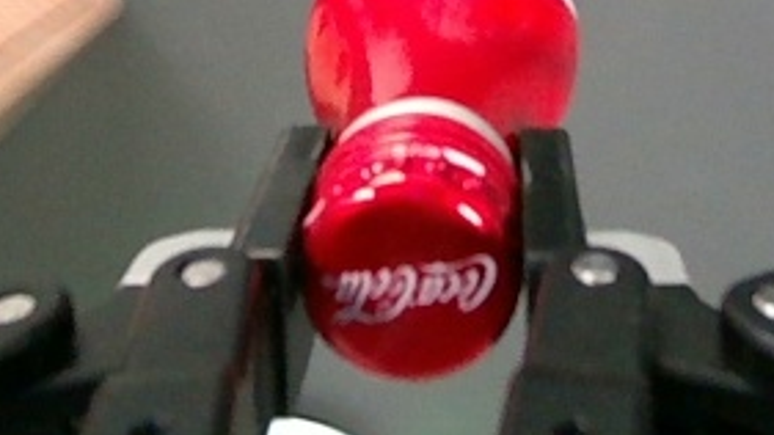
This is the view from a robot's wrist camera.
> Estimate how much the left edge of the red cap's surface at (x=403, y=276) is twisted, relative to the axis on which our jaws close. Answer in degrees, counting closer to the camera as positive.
-1
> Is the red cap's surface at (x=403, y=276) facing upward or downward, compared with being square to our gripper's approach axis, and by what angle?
2° downward.
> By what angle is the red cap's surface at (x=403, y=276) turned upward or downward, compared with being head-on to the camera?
33° downward.
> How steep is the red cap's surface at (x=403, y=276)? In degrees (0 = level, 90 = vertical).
1°.
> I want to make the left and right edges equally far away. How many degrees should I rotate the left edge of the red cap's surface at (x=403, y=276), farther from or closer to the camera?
Turn it 6° closer to the camera.
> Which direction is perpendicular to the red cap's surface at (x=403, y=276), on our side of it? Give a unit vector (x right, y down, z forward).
x=-0.10, y=0.50, z=-0.86
